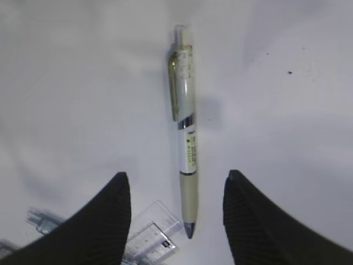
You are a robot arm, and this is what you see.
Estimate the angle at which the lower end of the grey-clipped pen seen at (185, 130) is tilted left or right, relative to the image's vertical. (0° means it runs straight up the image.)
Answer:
4° right
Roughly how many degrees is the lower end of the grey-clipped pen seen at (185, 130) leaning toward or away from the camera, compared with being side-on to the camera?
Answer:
20° away from the camera
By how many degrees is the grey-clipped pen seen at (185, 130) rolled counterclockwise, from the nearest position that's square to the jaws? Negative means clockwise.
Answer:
4
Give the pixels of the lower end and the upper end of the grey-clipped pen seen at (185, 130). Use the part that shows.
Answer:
(192, 238) and (178, 25)
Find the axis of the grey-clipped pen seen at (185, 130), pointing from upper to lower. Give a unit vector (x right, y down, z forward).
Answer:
(0.07, 0.95, 0.30)
